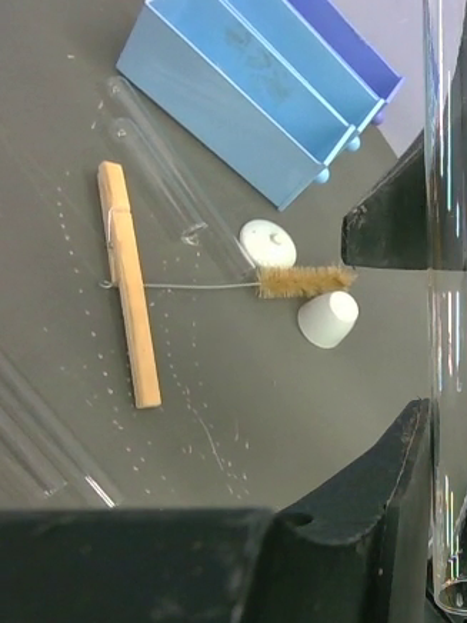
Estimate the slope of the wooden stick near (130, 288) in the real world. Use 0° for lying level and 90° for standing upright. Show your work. Ends: upper (108, 162); lower (150, 407)
Axis, lower to upper (right, down, forward): (-0.18, -0.92, 0.36)
Up: (0.43, -0.43, -0.79)
Result: 2 degrees.
